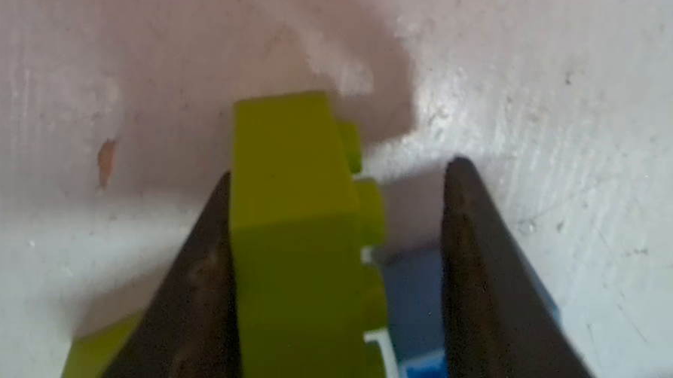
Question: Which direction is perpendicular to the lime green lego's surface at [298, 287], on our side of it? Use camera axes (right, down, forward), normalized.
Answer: x=0.12, y=0.53, z=-0.84

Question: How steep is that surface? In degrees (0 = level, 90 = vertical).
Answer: 7 deg

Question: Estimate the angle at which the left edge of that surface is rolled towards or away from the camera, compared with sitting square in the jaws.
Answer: 4 deg towards

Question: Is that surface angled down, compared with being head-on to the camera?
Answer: Yes

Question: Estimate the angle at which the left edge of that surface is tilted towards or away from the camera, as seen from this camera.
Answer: 4 deg towards

